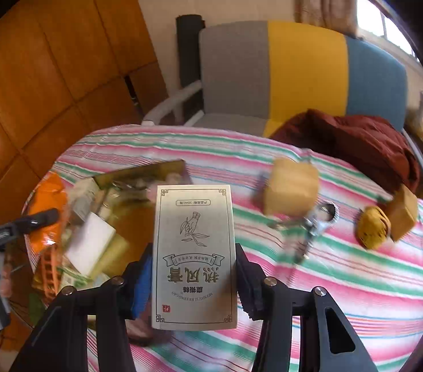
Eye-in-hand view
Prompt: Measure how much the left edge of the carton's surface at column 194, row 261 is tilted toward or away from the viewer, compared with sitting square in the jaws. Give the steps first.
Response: Normal (right, down, forward): [0.08, -0.52, -0.85]
Line between the fingertips: [0.99, 0.01, 0.11]
Result: 1 deg away

